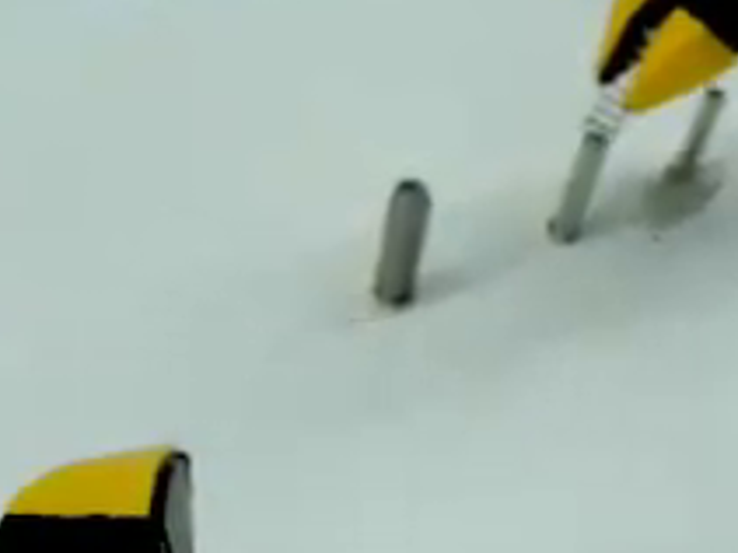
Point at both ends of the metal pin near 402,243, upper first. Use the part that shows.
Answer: 414,180 and 391,306
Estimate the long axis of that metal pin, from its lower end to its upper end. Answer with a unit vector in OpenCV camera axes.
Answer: [0.10, -0.68, -0.72]
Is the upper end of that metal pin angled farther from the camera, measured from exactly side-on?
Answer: no
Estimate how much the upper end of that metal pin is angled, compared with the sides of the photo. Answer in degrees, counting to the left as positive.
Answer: -10
